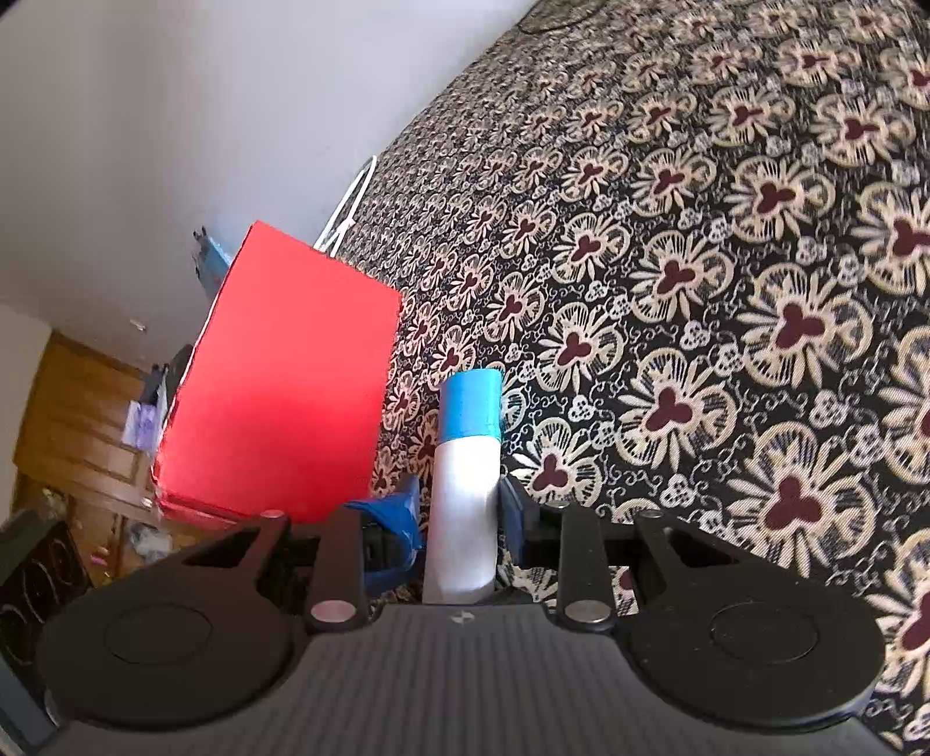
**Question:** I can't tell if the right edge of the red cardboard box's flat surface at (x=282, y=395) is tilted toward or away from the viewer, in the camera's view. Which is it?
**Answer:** away

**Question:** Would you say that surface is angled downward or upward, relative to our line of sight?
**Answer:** up

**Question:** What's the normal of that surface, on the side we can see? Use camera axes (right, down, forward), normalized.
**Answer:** (0.67, -0.30, -0.68)

